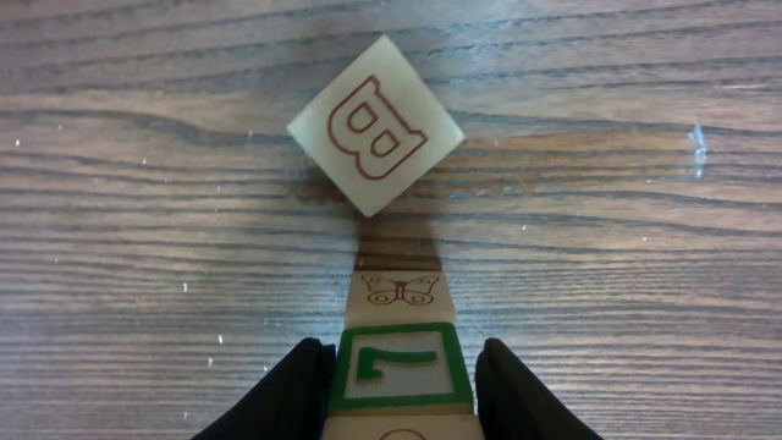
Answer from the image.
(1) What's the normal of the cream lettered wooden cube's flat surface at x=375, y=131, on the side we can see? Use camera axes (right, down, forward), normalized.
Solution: (0.01, 0.32, -0.95)
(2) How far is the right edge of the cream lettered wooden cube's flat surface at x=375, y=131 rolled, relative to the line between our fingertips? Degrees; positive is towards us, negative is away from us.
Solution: -1
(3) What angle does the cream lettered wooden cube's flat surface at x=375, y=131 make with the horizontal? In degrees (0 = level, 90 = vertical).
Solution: 1 degree.
